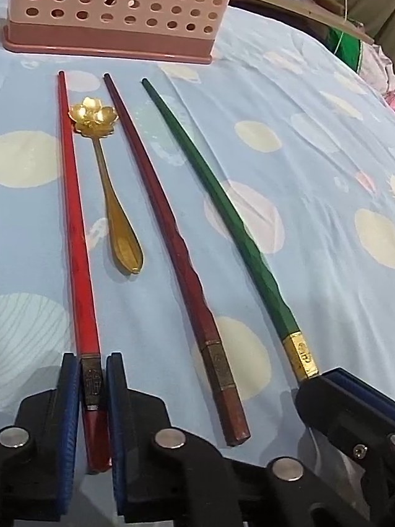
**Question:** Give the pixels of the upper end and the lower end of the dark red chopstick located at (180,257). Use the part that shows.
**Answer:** (105,74) and (239,445)

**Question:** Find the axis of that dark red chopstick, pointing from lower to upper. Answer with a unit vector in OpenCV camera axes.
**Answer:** (-0.32, -0.82, 0.48)

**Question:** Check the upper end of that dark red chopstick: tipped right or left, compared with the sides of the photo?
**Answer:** Left.

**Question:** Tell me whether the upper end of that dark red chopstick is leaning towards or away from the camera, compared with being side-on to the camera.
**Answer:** Away from the camera.

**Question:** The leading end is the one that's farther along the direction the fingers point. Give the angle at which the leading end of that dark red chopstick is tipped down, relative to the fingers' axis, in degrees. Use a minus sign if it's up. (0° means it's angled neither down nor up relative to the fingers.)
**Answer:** -41

